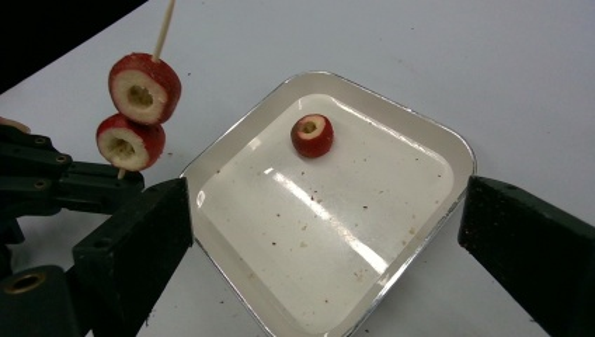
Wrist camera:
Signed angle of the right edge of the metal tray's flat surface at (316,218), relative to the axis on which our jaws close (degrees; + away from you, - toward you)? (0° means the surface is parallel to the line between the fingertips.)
-15
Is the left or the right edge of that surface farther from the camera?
Left
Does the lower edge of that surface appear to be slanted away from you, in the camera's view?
No
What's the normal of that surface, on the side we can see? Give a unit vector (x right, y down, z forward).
(-0.25, -0.52, -0.81)
